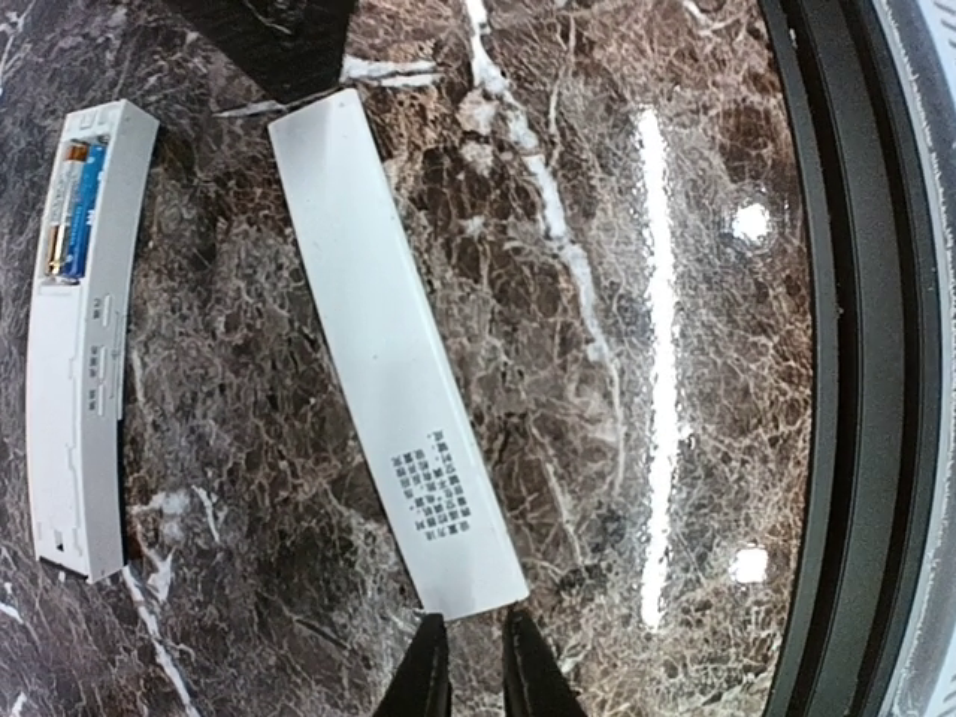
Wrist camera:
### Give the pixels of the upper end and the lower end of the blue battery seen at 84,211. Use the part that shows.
99,144 and 74,279

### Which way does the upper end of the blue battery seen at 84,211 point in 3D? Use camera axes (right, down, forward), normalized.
[0.09, -1.00, 0.00]

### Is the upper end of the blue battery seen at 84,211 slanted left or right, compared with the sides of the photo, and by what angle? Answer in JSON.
{"direction": "right", "degrees": 11}

